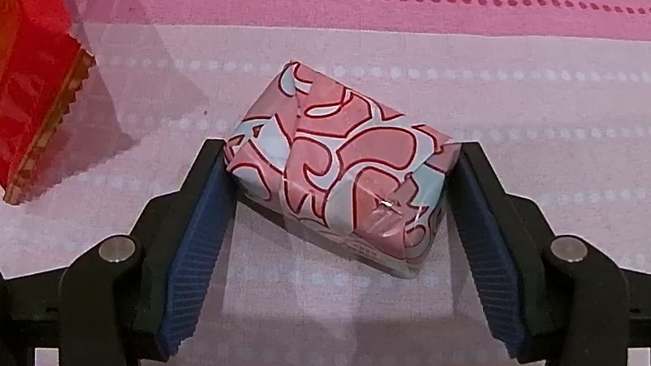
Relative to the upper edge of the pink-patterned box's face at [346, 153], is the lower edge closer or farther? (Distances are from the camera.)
closer

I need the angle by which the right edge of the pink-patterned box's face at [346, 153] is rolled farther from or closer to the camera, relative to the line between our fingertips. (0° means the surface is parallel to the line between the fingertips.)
closer to the camera by 1°

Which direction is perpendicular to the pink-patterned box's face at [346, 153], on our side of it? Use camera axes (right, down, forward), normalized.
x=-0.03, y=-0.30, z=-0.95

